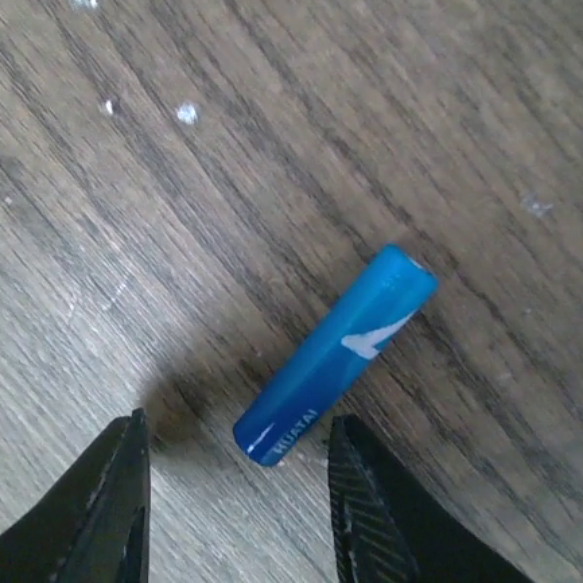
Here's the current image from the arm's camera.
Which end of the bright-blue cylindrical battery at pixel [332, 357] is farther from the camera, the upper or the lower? the lower end
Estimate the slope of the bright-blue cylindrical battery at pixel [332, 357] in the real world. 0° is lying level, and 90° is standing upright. 1°
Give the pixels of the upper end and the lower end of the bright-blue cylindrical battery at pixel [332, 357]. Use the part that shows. [415, 262] and [247, 455]
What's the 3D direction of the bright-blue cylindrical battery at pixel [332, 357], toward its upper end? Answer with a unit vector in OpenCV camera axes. [0.61, -0.75, -0.25]
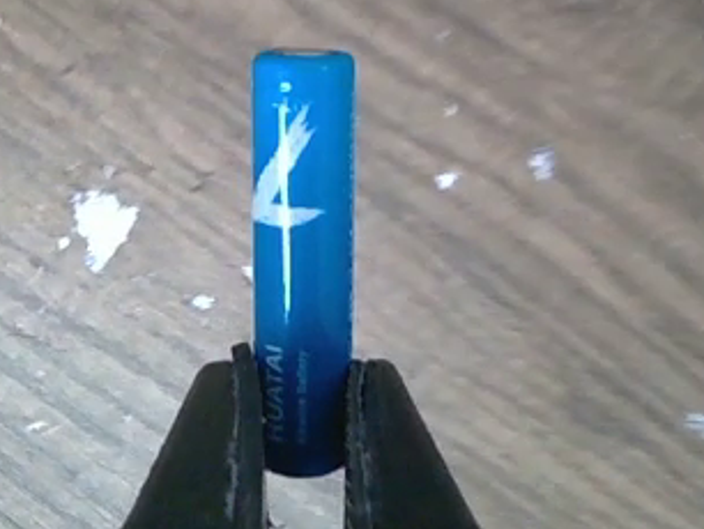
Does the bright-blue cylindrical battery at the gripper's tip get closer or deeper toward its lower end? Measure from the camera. deeper
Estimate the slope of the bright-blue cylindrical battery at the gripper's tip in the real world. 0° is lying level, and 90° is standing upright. 9°
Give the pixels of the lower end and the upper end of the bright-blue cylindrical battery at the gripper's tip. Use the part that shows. [304, 475] and [303, 51]
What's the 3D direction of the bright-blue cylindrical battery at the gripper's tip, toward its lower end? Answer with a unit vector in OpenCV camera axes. [-0.01, 0.93, 0.36]
